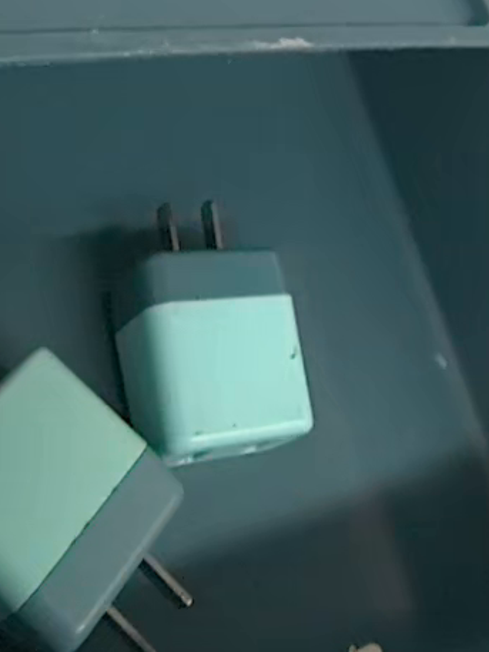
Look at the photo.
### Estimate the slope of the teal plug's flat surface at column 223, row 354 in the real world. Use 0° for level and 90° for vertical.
7 degrees

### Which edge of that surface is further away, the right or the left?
right

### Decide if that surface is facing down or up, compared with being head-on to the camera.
up

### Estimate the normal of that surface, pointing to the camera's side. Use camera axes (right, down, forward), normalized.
(0.48, -0.27, -0.83)

